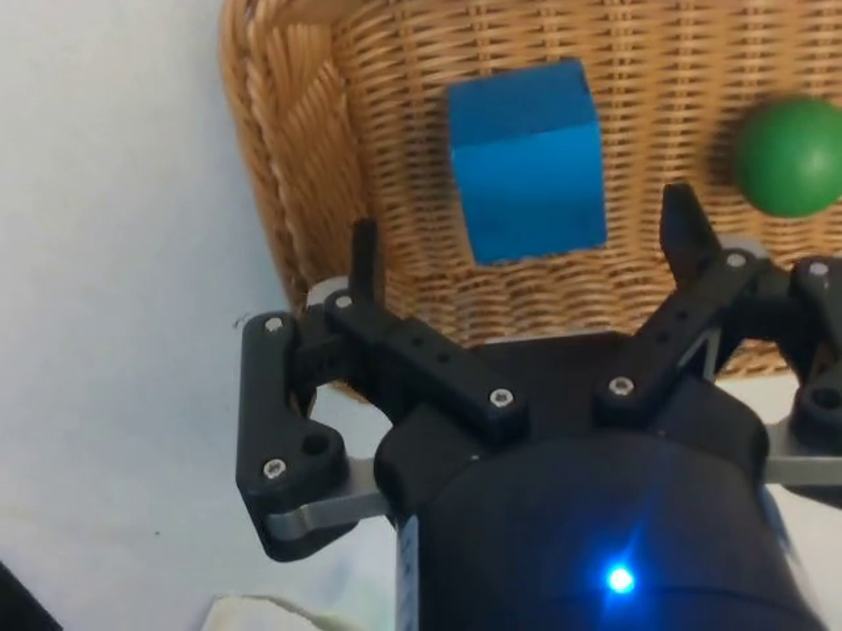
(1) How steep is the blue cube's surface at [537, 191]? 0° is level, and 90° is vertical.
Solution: 2 degrees.
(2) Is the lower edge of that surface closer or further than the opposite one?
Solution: Further.
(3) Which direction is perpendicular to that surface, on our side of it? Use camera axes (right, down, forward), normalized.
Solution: (-0.04, 0.65, -0.76)
